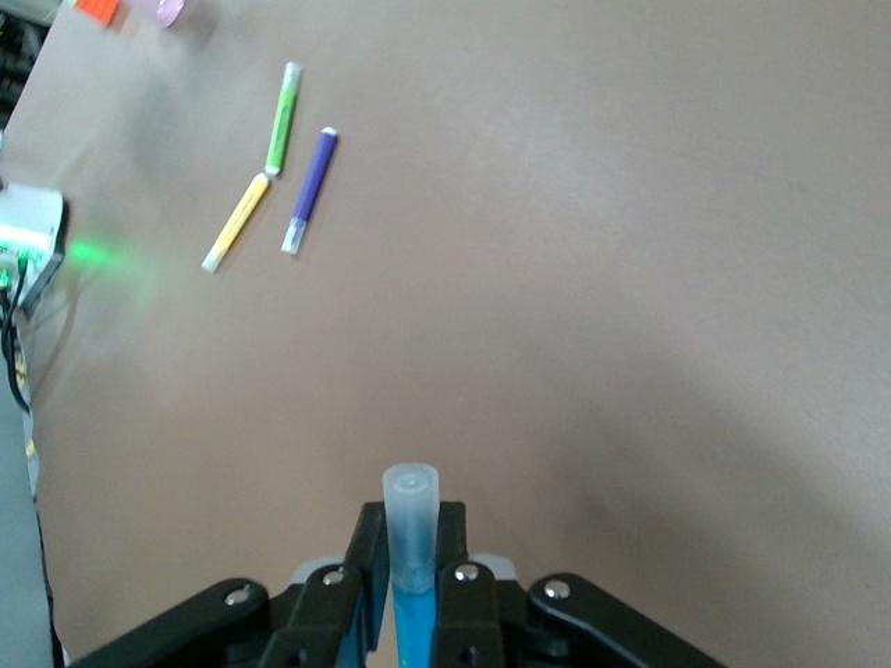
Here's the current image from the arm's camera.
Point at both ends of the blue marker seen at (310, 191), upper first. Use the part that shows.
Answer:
(333, 128) and (287, 253)
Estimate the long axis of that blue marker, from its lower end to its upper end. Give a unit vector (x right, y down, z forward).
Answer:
(0.34, -0.94, -0.01)
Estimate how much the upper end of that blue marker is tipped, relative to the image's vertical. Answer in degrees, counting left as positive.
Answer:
-20
